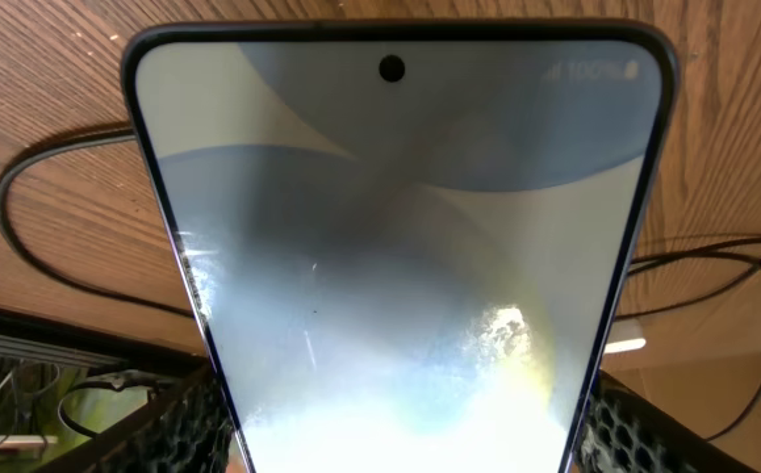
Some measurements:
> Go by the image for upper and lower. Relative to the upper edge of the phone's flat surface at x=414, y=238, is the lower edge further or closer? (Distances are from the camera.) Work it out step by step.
Normal (right, down, forward): [-0.10, 0.46, -0.88]
Result: further
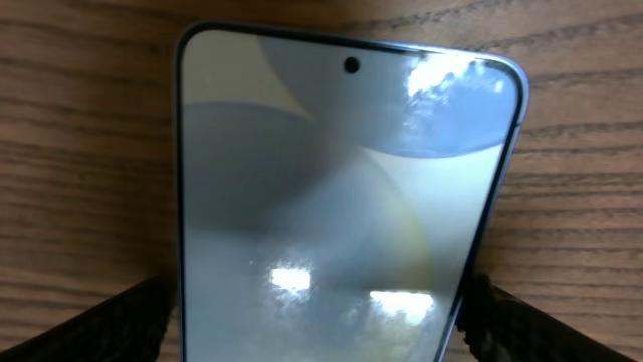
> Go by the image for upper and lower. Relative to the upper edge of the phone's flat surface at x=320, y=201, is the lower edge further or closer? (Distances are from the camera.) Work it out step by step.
Normal (right, down, forward): [-0.03, 0.32, -0.95]
Result: further
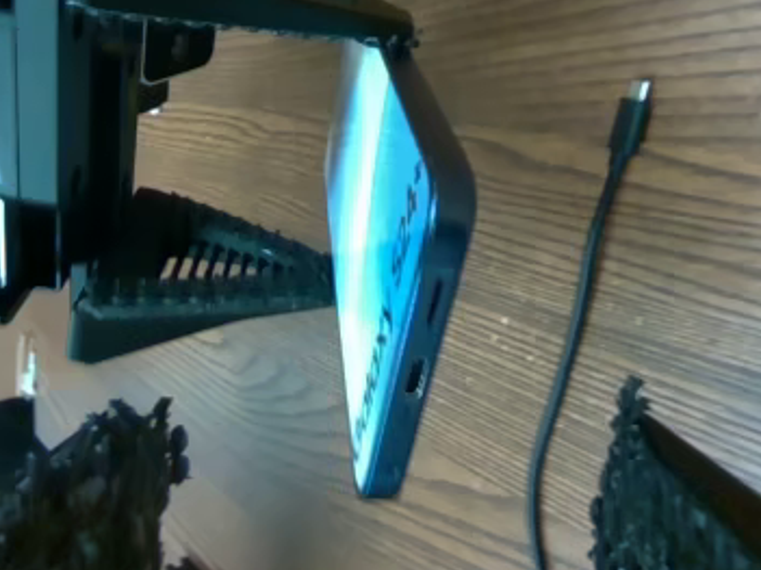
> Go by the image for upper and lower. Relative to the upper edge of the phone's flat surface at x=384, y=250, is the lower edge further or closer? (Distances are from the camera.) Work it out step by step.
Normal (right, down, forward): [-0.98, -0.09, -0.20]
Result: closer
